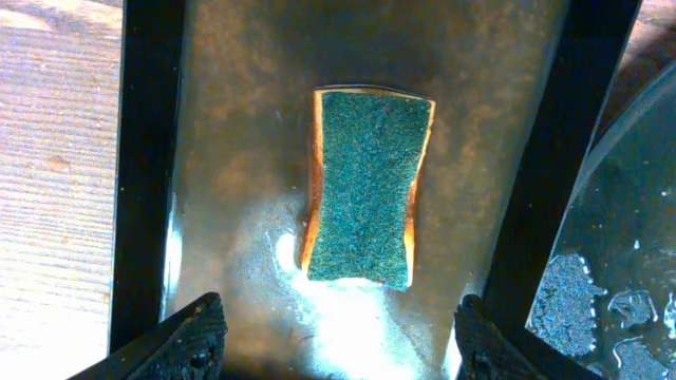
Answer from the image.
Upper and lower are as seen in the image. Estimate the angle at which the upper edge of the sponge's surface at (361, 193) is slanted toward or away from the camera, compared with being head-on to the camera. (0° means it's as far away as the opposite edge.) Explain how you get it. Normal (right, down, forward): x=-0.04, y=0.23, z=-0.97
Result: 14 degrees toward
